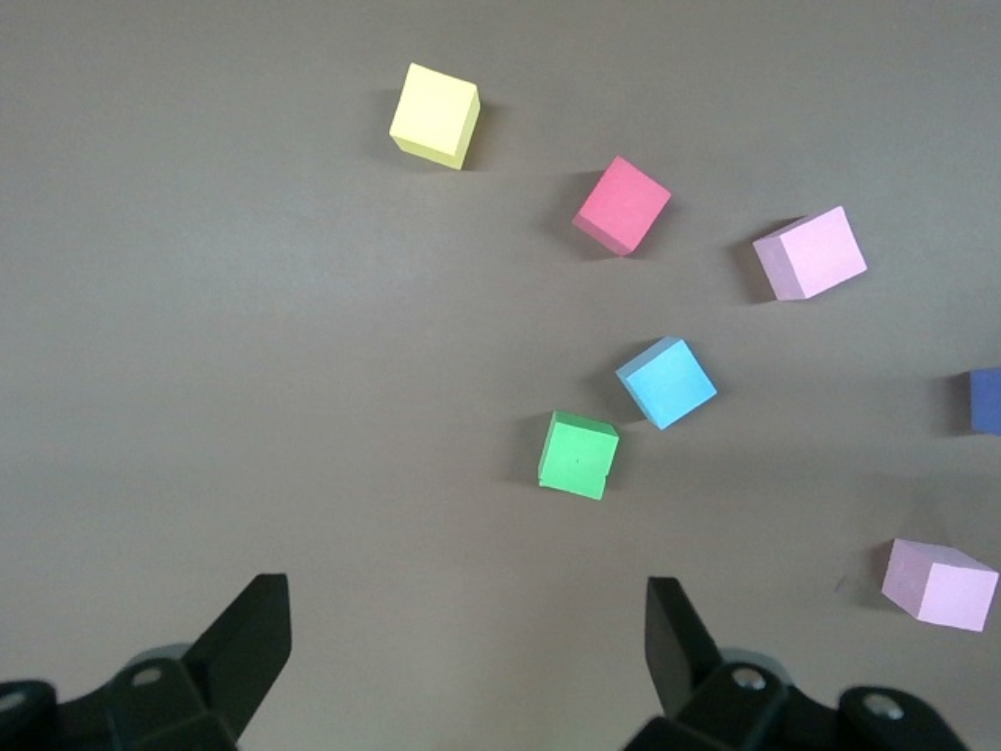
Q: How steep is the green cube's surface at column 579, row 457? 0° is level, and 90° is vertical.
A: 1 degree.
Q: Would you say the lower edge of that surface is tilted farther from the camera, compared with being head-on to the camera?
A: Yes.
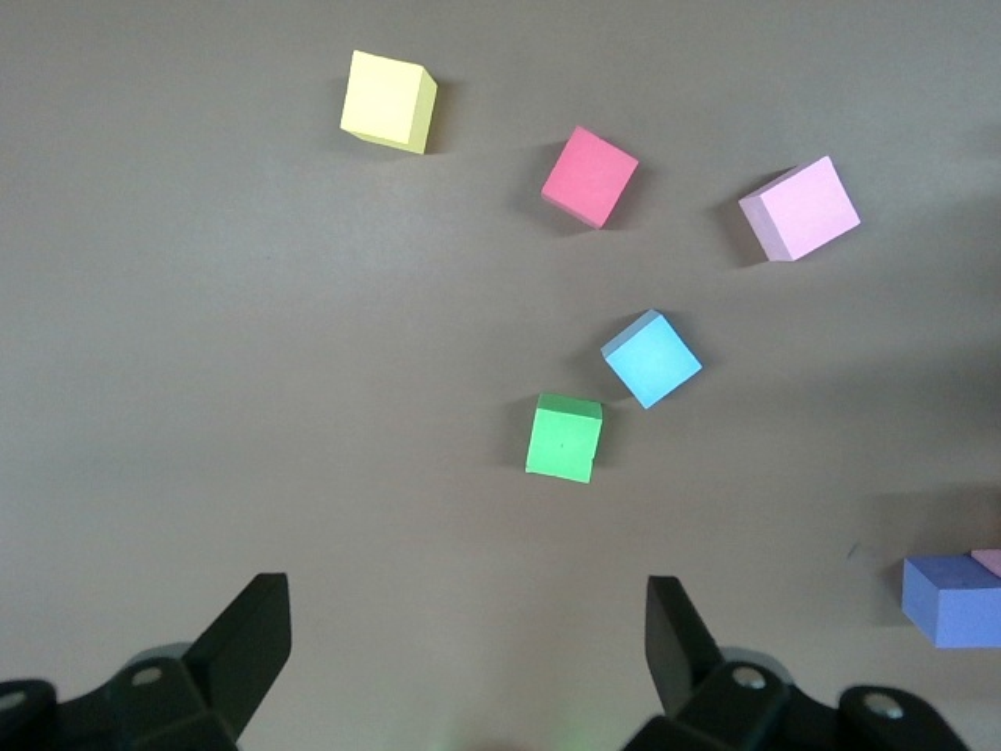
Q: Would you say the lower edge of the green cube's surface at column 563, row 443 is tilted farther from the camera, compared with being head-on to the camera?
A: Yes.
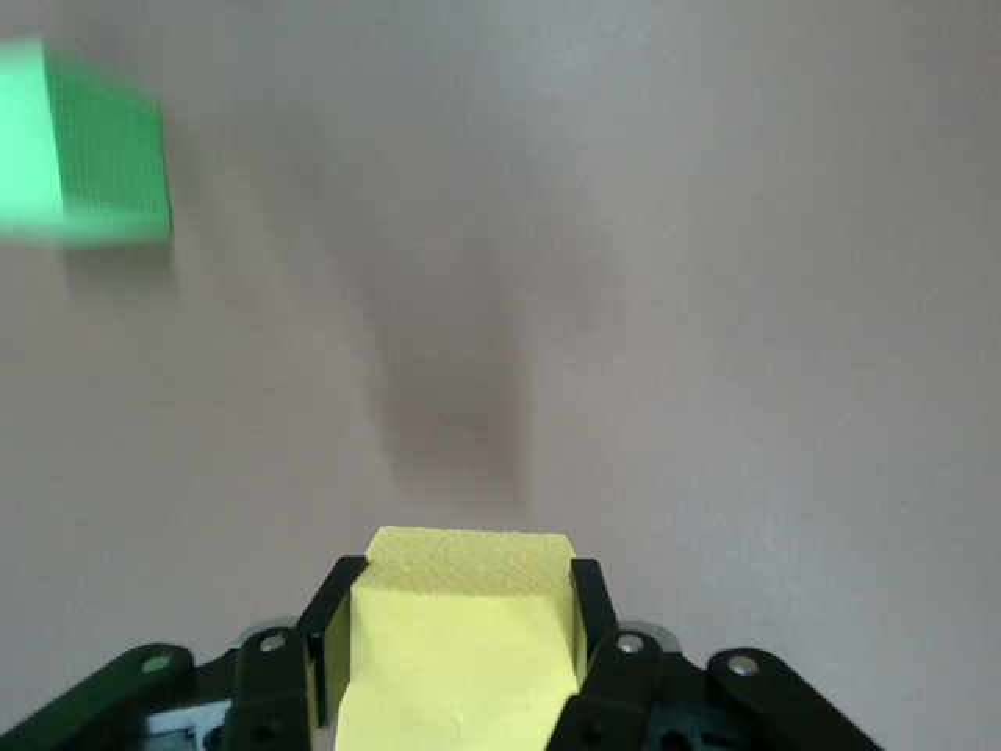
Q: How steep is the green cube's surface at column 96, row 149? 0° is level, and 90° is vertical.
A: 87 degrees.
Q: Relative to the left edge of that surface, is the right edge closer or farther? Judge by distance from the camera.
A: Farther.
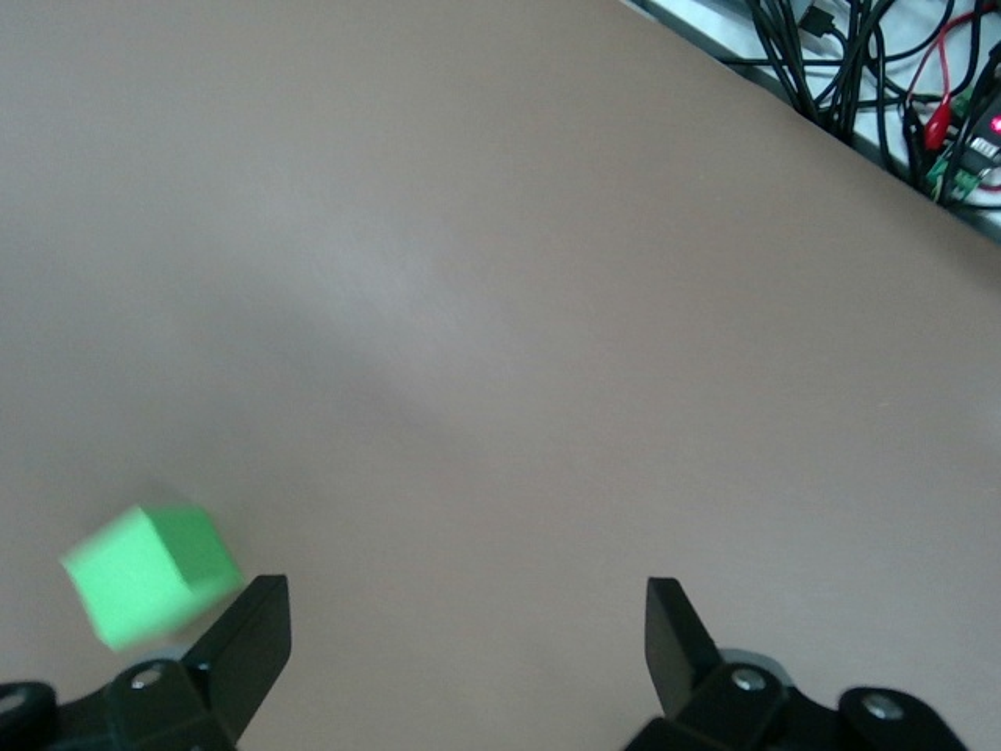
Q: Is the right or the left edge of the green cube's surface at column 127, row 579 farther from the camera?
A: Left.
